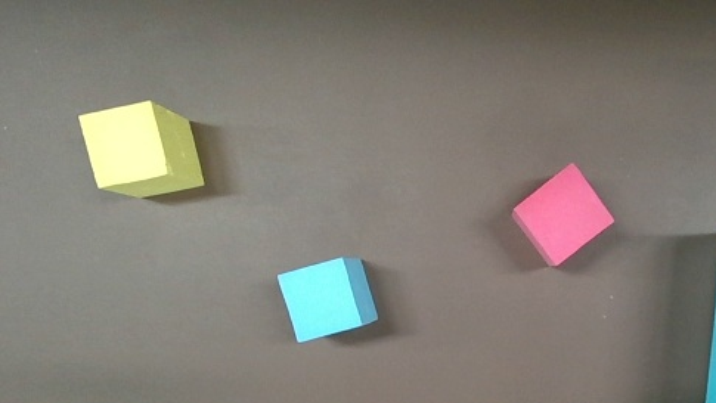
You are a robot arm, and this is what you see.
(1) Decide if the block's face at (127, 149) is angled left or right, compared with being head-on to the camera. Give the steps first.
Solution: Normal (right, down, forward): (-0.17, -0.07, -0.98)
Result: left
